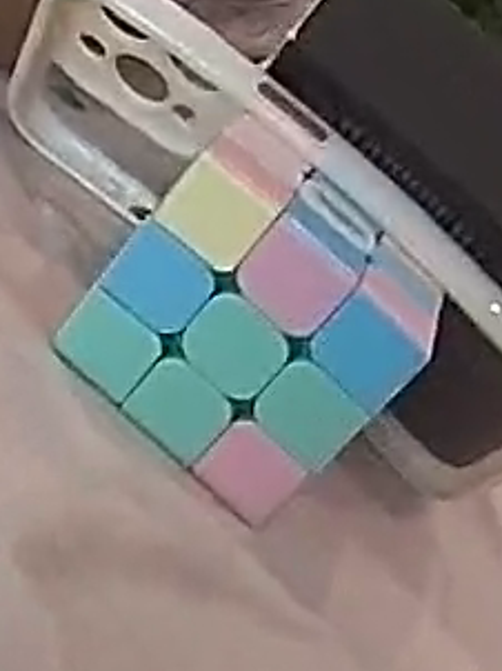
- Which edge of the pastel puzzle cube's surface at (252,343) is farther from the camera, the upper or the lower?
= the lower edge
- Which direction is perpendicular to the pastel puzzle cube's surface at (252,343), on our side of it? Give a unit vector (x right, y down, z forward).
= (-0.20, 0.32, -0.93)
